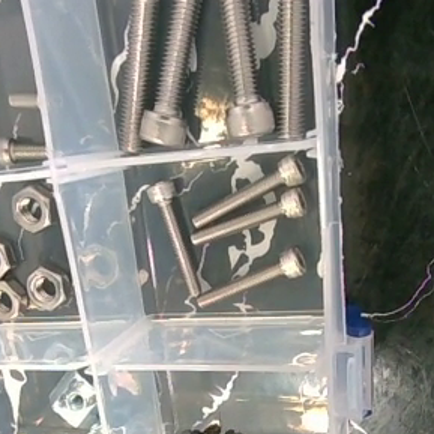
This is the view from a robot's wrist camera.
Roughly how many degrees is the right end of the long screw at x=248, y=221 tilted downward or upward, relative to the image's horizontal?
Up by 20 deg
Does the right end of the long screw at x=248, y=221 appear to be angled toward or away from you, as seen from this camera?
Toward
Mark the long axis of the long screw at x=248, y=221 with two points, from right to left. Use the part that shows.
x=304, y=200 and x=192, y=241
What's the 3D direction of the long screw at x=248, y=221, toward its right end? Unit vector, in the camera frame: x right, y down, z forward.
[0.87, -0.32, -0.36]
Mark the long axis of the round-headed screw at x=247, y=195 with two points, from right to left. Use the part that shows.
x=302, y=166 and x=192, y=224
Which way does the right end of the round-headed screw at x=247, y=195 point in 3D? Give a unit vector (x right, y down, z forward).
[0.84, -0.43, -0.35]
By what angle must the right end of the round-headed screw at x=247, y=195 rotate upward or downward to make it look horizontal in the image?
Turn it down by 28 deg
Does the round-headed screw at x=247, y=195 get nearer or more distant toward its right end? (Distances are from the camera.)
Nearer
